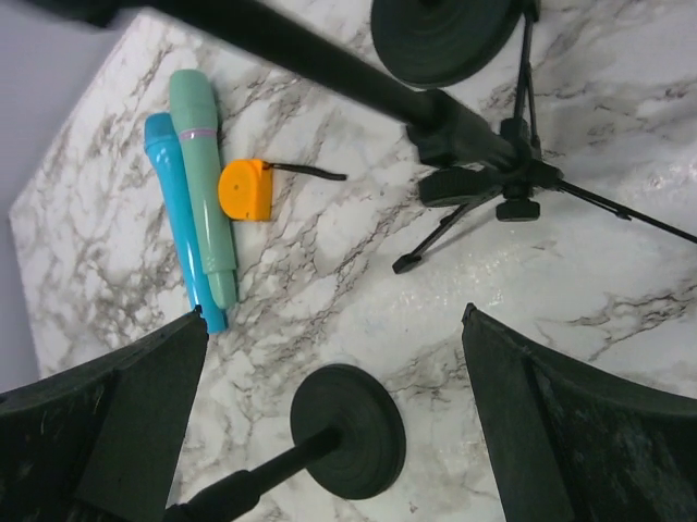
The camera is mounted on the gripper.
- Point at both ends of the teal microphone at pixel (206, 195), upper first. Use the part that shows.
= (186, 69) and (225, 308)
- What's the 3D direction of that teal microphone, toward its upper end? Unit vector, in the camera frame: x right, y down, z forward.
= (-0.17, -0.99, 0.01)
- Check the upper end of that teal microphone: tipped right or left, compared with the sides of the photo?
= Left.
